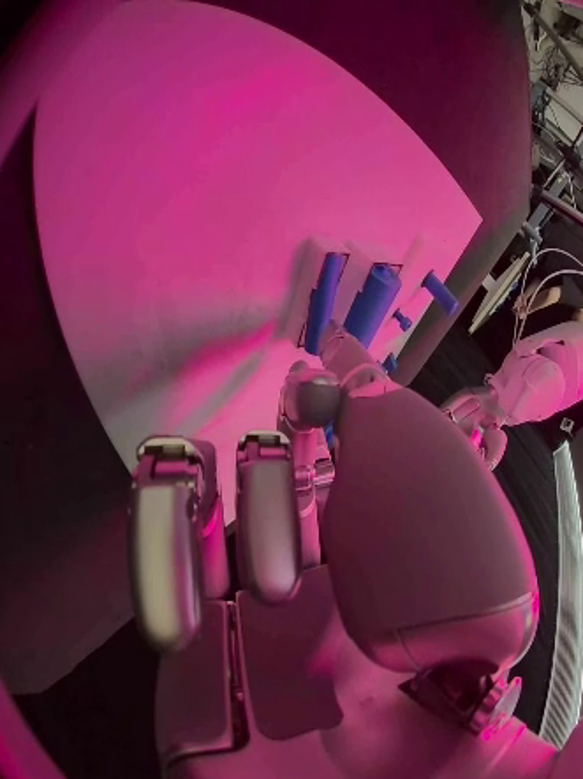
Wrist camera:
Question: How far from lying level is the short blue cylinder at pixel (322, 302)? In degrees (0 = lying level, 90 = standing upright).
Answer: 6°

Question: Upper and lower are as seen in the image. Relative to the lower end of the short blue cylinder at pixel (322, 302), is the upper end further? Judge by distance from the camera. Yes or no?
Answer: No

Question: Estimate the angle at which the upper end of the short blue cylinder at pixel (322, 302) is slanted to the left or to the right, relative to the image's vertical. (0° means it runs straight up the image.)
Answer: 18° right

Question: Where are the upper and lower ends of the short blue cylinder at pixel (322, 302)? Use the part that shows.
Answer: (338, 252) and (306, 351)

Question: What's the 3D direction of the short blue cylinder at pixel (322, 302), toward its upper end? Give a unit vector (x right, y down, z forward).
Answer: x=0.24, y=-0.74, z=-0.63

